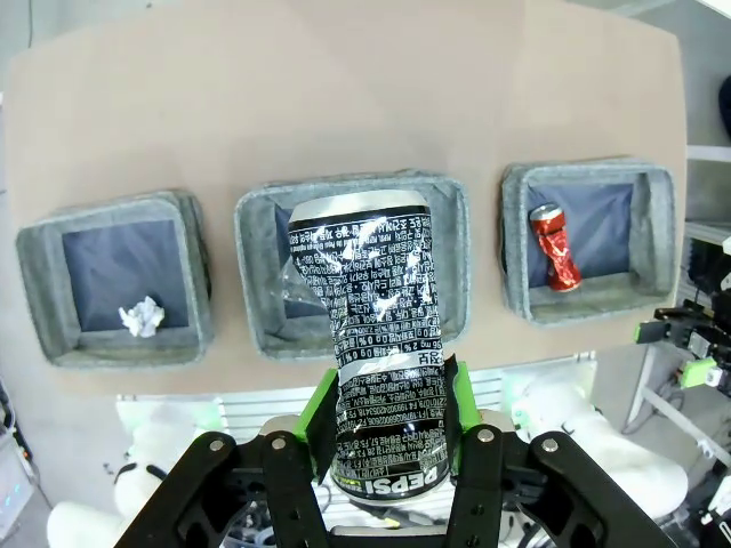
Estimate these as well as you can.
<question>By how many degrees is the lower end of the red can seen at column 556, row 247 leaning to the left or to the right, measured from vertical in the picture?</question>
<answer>To the right by 16°</answer>
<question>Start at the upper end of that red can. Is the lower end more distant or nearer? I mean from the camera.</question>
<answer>More distant</answer>
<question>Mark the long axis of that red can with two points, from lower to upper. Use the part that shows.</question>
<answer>column 568, row 291 and column 543, row 204</answer>
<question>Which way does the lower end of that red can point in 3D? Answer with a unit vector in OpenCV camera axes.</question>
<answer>[0.41, 0.87, 0.27]</answer>
